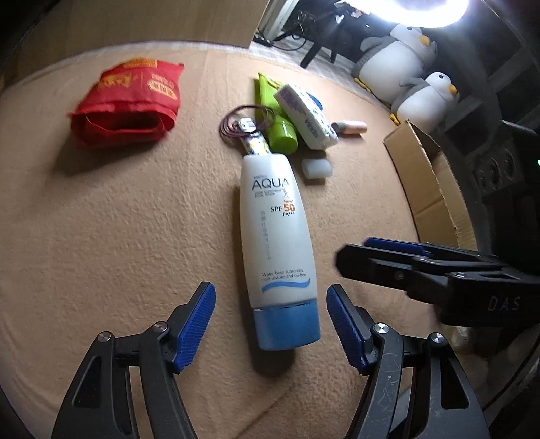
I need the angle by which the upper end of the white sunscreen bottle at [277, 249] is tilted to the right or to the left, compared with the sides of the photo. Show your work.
Ends: upper [264, 149]; lower [289, 349]
Result: 7° left.
